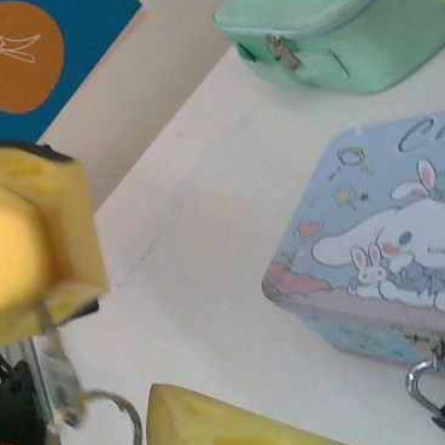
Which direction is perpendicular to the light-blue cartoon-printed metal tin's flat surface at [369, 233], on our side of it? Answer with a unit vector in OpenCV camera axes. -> (-0.60, -0.55, -0.57)
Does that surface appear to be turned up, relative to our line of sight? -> yes
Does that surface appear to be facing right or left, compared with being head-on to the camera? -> left
